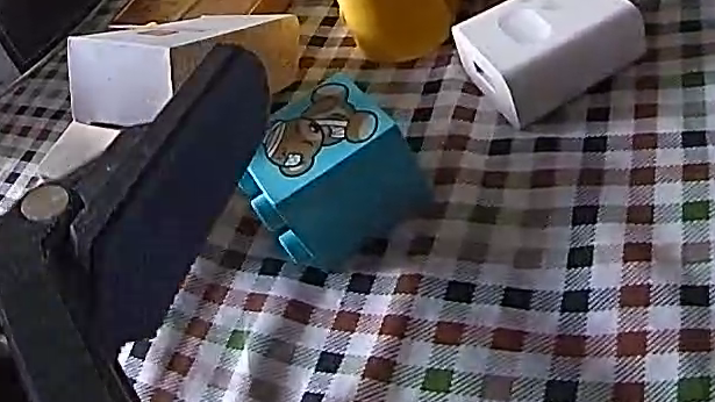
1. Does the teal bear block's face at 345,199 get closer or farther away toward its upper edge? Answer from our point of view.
Closer.
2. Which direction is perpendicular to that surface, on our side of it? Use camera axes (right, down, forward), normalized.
[0.43, 0.52, -0.74]
